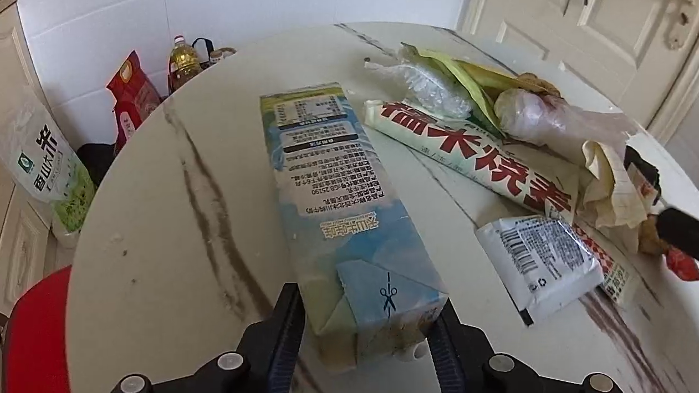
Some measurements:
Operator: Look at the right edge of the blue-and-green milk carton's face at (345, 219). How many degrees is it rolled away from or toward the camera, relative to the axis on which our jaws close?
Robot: toward by 2 degrees
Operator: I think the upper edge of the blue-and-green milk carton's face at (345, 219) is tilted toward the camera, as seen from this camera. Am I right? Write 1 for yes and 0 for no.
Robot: 0
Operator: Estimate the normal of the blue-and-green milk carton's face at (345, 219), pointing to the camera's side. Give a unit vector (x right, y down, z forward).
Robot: [-0.05, -0.64, -0.77]
